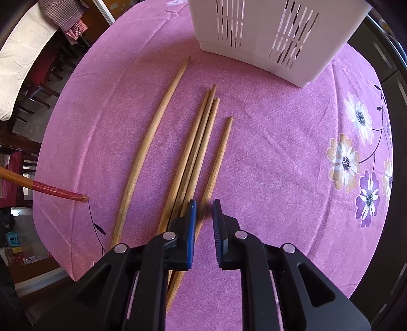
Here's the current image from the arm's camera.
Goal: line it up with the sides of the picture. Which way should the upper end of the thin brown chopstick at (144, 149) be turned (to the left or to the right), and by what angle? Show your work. Ends: upper (191, 56); lower (114, 248)
Result: Turn it to the left by 22 deg.
